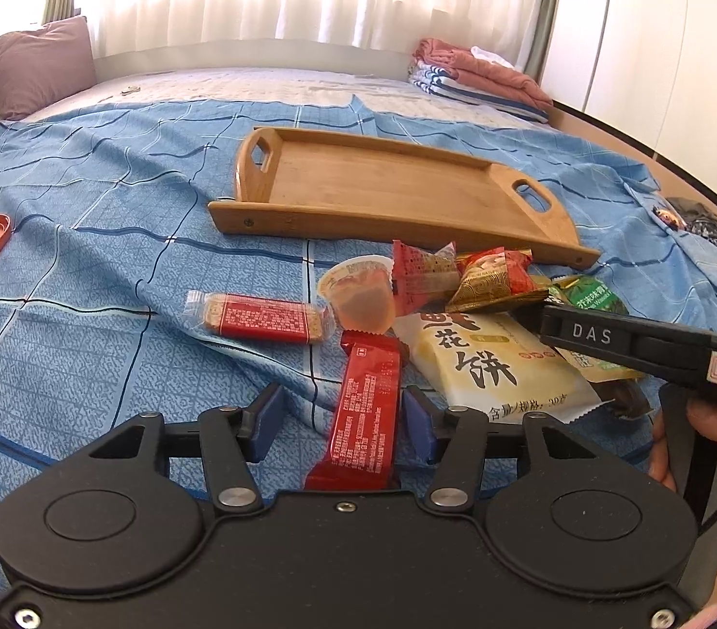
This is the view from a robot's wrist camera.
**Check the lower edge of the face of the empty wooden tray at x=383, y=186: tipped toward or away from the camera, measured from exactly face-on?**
toward the camera

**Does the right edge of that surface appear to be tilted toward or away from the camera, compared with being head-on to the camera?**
away from the camera

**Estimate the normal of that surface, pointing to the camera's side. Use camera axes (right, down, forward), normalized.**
(0.17, -0.72, -0.67)

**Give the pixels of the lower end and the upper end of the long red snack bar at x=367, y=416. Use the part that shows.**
x=354, y=499 and x=378, y=332

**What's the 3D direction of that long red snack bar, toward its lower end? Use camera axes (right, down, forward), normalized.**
(-0.13, 0.67, -0.73)

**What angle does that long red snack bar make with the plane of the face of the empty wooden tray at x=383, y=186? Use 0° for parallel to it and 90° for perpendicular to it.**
1°

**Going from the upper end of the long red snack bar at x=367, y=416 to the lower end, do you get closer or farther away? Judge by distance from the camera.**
closer

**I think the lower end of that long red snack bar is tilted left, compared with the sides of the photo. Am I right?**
yep

